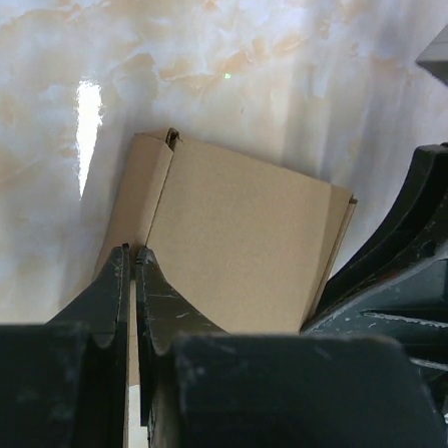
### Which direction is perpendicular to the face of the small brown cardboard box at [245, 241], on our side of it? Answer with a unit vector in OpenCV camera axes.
[0.65, 0.27, -0.71]

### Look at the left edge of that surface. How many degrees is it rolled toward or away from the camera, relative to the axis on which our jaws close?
29 degrees toward

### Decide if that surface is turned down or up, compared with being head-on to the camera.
down

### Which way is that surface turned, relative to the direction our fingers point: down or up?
up

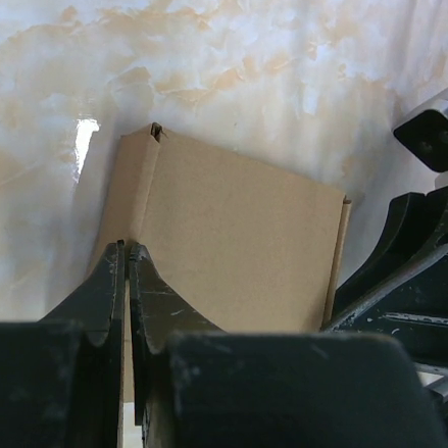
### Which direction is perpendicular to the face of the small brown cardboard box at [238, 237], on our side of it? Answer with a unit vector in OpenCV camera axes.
[0.68, 0.14, -0.72]

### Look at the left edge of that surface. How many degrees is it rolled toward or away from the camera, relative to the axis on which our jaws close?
31 degrees toward

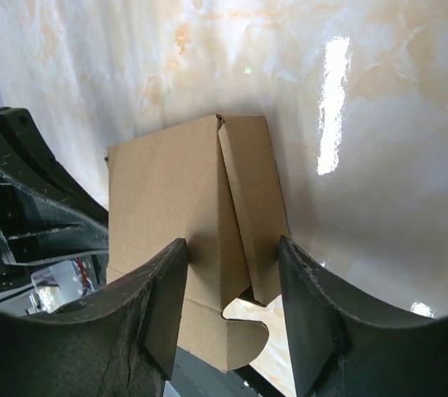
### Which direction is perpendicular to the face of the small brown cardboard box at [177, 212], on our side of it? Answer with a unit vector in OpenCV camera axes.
[-0.76, 0.01, -0.65]

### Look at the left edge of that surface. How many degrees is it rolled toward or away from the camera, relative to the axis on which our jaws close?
47 degrees away

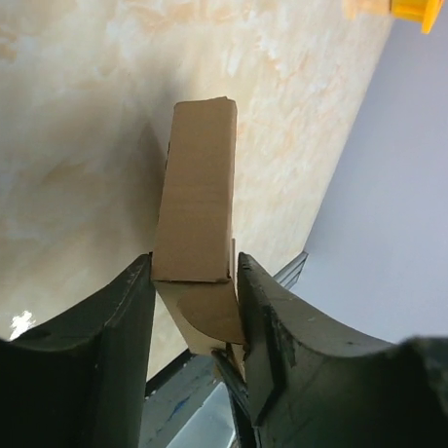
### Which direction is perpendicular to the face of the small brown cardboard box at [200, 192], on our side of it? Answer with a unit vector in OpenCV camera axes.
[-0.03, -0.40, -0.92]

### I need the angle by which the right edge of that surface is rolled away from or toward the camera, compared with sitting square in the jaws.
5 degrees toward

